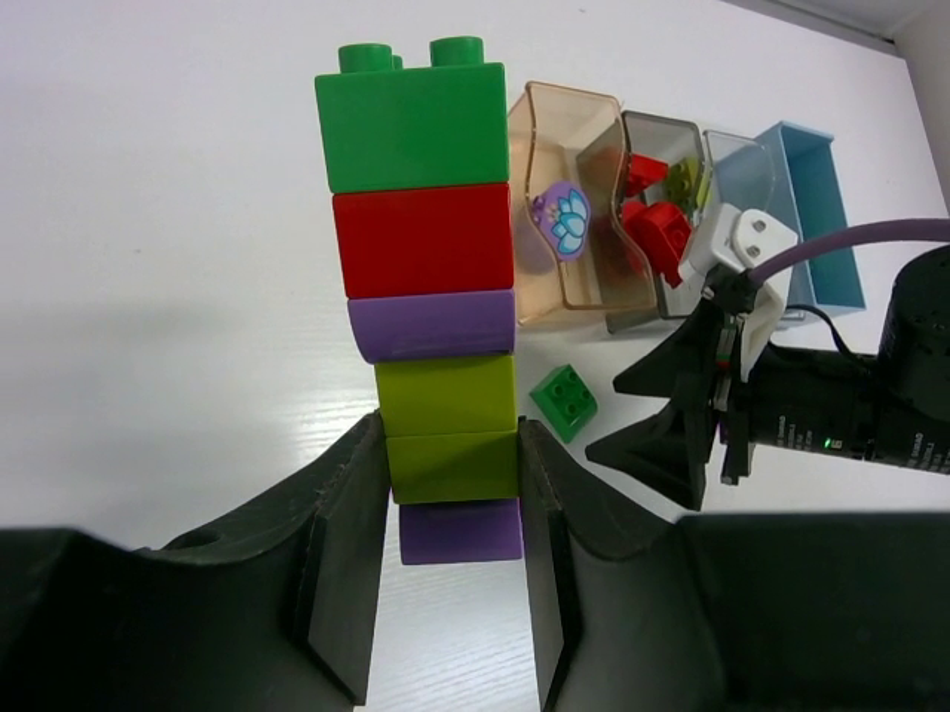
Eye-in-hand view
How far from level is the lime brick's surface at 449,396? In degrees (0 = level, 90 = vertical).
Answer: 46°
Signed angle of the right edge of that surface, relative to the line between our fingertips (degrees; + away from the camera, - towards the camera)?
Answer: 0
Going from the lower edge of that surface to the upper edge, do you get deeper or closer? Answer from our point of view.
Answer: Closer
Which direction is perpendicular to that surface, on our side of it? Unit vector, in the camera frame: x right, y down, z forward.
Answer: x=-0.01, y=0.44, z=-0.90
